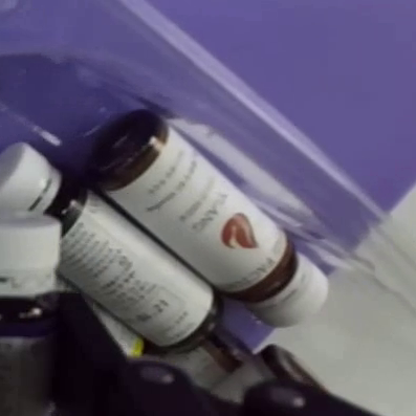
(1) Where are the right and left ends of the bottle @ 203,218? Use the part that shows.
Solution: 308,318 and 106,127
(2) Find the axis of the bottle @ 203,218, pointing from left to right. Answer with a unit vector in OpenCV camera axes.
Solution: x=0.58, y=0.61, z=0.54
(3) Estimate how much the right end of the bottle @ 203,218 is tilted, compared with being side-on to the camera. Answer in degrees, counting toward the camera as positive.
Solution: -34
